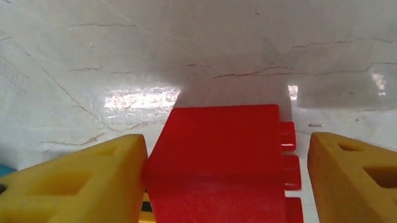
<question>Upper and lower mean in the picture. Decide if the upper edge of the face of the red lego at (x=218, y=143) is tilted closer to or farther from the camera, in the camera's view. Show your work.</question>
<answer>Normal (right, down, forward): x=-0.15, y=-0.81, z=-0.56
Result: Farther</answer>
